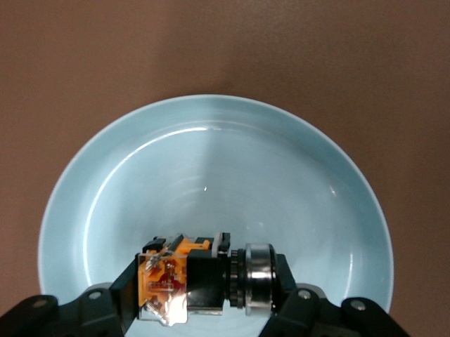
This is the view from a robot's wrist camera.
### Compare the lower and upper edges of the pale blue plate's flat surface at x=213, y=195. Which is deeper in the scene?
lower

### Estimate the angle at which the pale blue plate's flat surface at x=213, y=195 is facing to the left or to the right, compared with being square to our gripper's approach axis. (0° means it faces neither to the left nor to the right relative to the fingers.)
left by 2 degrees

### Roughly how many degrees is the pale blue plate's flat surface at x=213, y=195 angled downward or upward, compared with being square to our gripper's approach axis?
down by 3 degrees

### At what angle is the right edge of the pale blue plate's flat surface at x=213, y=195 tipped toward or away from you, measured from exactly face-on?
toward by 5 degrees

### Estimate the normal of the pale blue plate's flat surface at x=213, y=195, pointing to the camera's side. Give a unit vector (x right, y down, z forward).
[-0.05, 0.13, -0.99]

